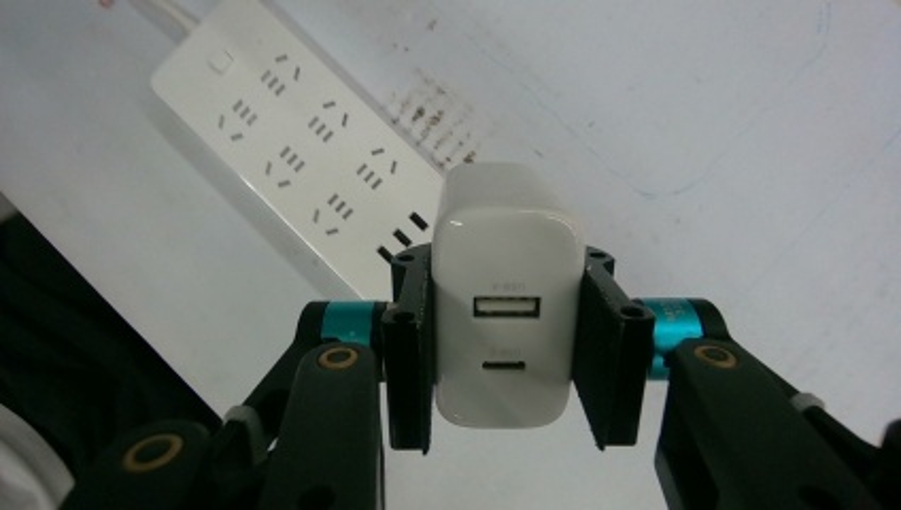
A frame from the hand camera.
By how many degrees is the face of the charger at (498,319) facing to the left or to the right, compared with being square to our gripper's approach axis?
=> 0 degrees
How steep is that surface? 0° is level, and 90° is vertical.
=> 19 degrees
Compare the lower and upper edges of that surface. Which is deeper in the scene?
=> The lower edge
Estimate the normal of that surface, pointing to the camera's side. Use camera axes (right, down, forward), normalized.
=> x=0.00, y=0.31, z=-0.95
